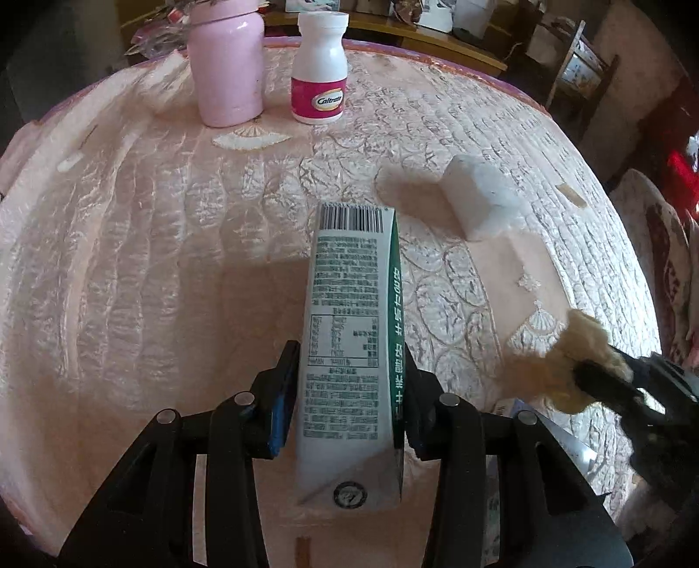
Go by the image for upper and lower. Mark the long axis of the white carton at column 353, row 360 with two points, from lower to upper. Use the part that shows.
column 347, row 513 and column 357, row 203
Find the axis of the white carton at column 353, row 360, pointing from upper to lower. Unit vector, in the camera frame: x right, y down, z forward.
x=-0.03, y=0.91, z=-0.41
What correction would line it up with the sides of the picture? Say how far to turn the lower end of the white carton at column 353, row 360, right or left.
Turn it 2° right.
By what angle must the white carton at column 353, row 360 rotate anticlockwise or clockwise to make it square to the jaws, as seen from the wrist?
Turn it 3° anticlockwise.
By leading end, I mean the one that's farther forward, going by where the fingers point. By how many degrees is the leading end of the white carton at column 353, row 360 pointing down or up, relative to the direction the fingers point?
51° up.
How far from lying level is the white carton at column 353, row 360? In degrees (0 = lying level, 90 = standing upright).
1°.
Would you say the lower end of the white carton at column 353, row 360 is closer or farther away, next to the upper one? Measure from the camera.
Closer.
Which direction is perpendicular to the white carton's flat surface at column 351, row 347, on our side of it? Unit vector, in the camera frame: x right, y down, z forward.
x=0.03, y=-0.41, z=-0.91
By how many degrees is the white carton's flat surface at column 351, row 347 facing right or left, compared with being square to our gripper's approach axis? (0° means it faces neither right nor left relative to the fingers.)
0°.
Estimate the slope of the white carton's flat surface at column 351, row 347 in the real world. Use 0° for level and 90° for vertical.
6°.
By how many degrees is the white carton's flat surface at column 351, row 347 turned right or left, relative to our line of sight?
2° right.
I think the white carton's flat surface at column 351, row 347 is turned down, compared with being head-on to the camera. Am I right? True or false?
False.
